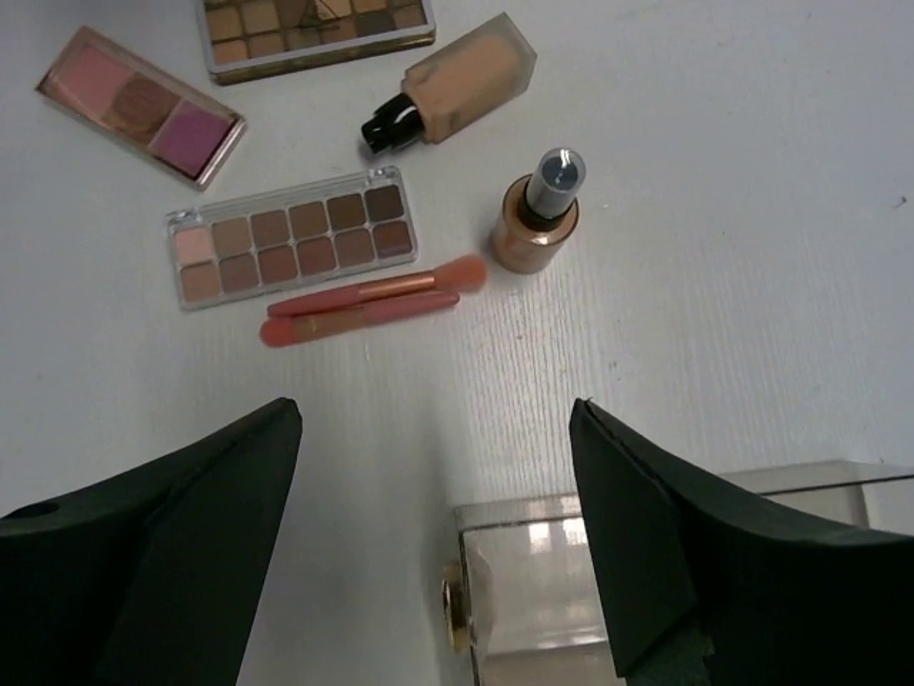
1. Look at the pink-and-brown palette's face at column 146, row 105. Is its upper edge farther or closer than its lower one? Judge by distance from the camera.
Farther
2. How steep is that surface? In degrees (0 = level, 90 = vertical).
1 degree
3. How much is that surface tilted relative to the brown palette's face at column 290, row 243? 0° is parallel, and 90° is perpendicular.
1 degree
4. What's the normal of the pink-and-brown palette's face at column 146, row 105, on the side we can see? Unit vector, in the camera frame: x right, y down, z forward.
(0.05, -0.15, -0.99)
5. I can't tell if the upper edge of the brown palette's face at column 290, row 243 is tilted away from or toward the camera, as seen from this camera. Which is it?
Away
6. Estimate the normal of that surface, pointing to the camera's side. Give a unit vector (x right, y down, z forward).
(0.03, -0.14, -0.99)
